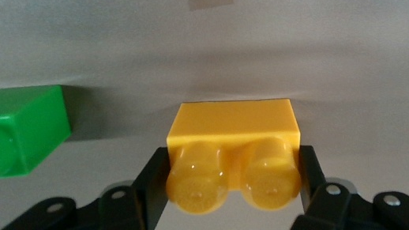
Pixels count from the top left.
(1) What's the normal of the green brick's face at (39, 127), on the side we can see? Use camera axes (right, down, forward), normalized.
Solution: (0.98, -0.14, -0.16)
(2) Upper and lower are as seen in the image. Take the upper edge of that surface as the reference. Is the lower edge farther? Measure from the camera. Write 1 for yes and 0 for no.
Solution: 0
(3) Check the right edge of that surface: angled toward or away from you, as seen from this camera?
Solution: away
